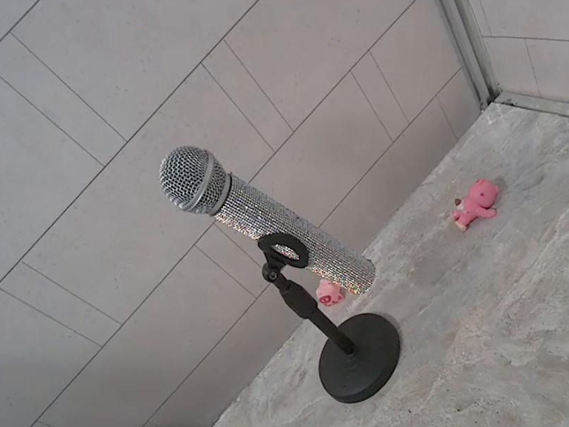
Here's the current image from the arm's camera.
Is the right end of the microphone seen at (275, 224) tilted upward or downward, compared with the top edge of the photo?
down
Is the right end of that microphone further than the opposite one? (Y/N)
Y
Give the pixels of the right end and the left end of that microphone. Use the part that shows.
(373, 280) and (163, 160)
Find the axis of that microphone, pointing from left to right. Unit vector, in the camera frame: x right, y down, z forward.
x=0.78, y=0.43, z=0.46
